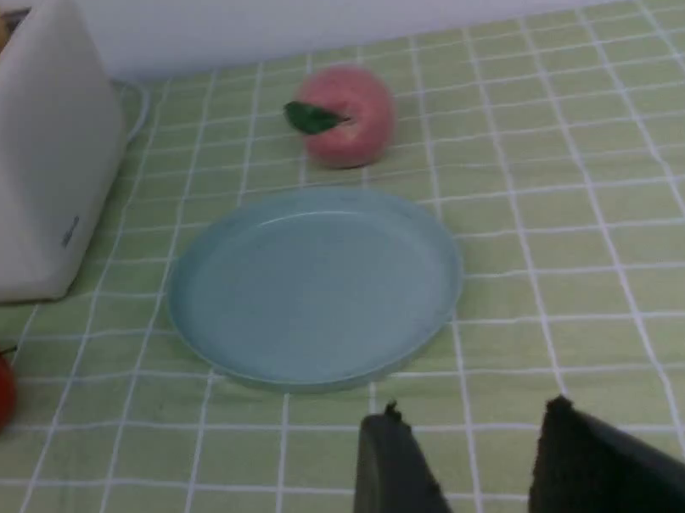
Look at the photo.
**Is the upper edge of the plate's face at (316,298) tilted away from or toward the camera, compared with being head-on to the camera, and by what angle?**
away by 46 degrees

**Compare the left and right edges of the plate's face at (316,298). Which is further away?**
left

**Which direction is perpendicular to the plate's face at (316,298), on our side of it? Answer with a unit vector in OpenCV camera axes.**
x=-0.12, y=-0.75, z=-0.65

